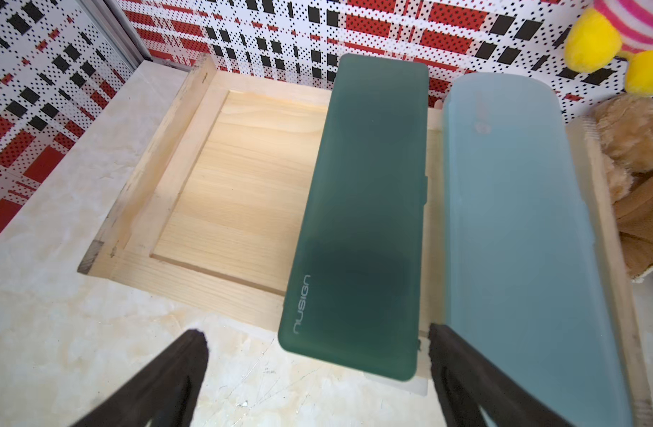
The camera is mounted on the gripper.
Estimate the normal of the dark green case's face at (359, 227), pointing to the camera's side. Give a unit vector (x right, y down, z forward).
(0.01, -0.40, -0.92)

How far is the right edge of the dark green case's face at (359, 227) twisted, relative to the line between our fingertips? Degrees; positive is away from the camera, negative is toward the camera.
-2

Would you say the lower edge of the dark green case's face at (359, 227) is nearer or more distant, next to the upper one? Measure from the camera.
nearer

